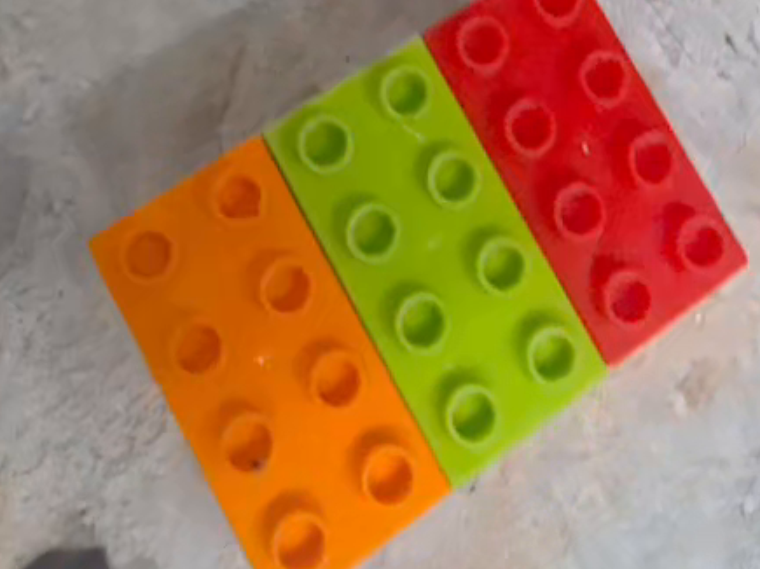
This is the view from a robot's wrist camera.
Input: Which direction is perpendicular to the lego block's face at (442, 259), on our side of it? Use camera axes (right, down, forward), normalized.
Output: [0.07, -0.03, -1.00]
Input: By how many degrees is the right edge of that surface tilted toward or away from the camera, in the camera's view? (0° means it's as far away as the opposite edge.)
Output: away from the camera by 7 deg
